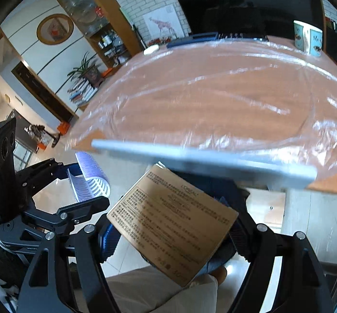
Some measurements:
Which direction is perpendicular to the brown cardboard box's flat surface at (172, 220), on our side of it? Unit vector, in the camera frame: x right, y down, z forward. [-0.23, -0.58, -0.78]
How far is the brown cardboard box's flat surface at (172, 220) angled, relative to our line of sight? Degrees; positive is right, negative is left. -12
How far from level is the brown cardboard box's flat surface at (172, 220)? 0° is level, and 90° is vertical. 11 degrees
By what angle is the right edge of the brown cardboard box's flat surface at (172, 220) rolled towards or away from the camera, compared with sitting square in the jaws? 11 degrees towards the camera
